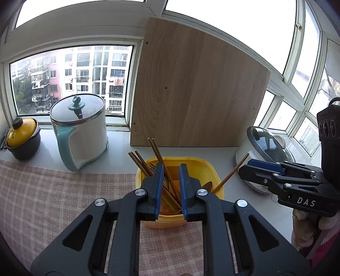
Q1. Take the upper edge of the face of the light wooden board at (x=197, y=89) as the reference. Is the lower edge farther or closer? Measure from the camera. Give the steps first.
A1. Normal (right, down, forward): [0.26, 0.52, -0.81]
Result: farther

